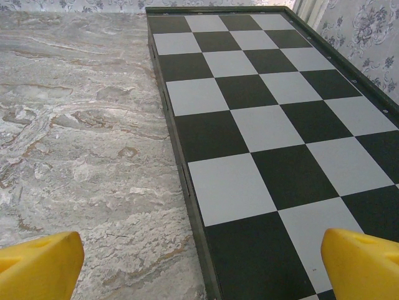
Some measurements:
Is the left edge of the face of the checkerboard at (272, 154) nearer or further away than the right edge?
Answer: nearer
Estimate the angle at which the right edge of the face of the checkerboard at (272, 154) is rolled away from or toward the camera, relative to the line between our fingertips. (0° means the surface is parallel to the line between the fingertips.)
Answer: 6 degrees away
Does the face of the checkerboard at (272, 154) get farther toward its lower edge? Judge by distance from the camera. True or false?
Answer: false
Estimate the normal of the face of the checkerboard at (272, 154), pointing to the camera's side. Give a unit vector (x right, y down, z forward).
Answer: (0.08, -0.63, -0.77)
